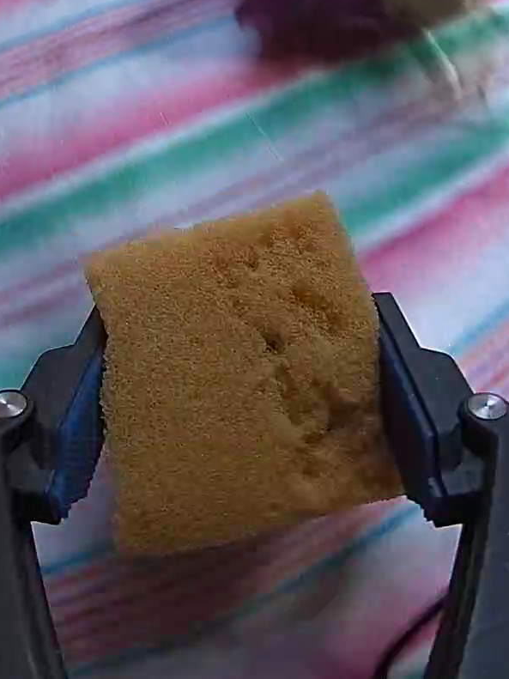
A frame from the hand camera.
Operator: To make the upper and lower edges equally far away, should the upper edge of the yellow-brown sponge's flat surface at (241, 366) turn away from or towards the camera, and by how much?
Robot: turn it 20 degrees towards the camera
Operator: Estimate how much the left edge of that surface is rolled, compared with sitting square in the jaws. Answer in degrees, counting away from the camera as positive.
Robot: -5
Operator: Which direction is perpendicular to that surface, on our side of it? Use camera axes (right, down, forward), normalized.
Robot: [0.11, -0.38, -0.92]
